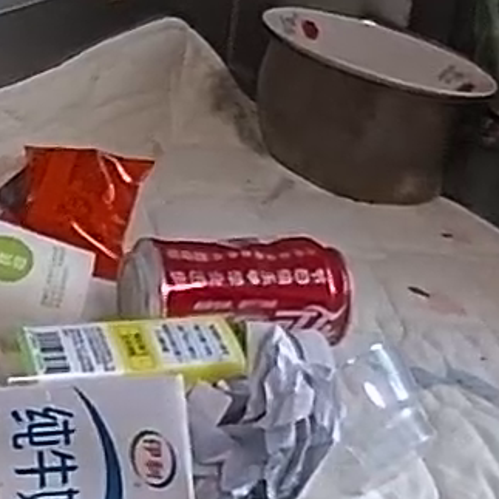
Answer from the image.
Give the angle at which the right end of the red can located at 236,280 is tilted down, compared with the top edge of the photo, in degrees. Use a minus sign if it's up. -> 2
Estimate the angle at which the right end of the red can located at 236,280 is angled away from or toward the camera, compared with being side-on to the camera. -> away from the camera by 21 deg
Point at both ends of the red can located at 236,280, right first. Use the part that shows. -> 353,285 and 119,275
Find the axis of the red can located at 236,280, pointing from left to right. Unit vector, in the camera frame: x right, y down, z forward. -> (0.93, 0.05, 0.37)
